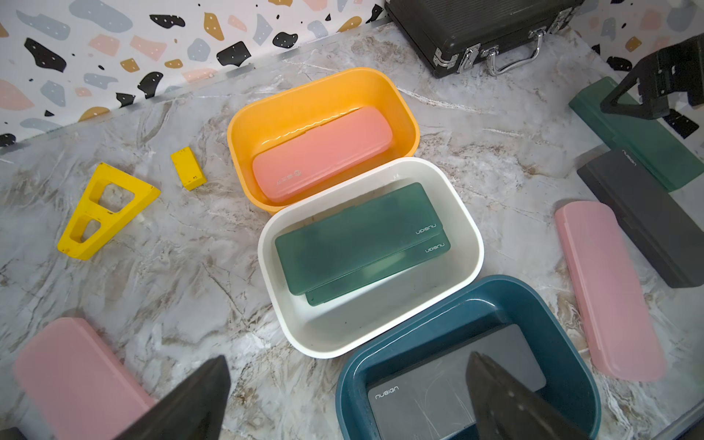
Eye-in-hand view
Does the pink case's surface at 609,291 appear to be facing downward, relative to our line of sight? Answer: No.
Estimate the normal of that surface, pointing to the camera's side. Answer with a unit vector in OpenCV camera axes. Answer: [0.04, -0.35, -0.94]
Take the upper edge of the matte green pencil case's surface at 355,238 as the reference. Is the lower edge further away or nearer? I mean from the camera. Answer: Nearer.
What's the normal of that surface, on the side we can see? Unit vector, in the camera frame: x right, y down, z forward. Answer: [0.03, -0.35, -0.94]
